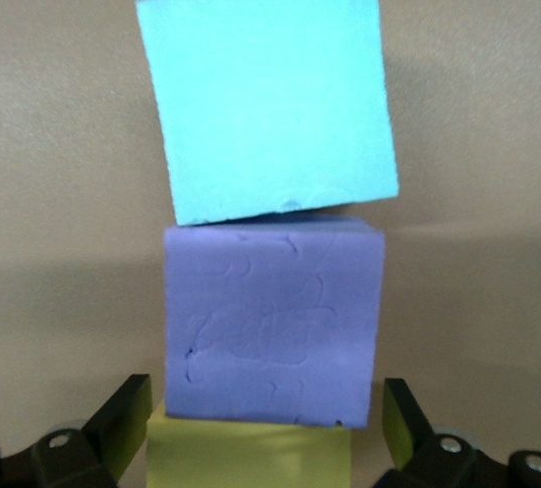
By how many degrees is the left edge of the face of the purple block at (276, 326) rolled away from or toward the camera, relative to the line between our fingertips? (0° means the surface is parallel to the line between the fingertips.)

away by 1 deg

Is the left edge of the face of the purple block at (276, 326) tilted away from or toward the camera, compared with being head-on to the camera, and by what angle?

away by 4 deg

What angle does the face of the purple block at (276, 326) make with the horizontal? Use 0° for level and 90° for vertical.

0 deg

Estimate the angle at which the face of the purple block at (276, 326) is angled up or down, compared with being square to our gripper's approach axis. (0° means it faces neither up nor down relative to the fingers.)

down by 5 deg

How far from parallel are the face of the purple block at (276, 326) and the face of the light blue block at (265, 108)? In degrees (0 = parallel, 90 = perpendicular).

2 deg

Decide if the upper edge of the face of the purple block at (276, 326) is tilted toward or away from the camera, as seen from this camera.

toward

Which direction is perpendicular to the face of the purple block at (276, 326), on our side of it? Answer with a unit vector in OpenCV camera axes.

(-0.08, 0.16, -0.98)

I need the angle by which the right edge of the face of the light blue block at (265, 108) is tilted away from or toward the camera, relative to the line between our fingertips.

0 deg

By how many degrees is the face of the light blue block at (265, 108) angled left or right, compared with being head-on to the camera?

left by 4 deg

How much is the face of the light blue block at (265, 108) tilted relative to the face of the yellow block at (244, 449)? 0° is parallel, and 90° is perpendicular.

1 deg

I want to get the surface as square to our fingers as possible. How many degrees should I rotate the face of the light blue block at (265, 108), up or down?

turn it up by 4 deg

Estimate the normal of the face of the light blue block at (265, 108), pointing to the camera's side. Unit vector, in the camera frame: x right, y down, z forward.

(-0.06, 0.15, -0.99)

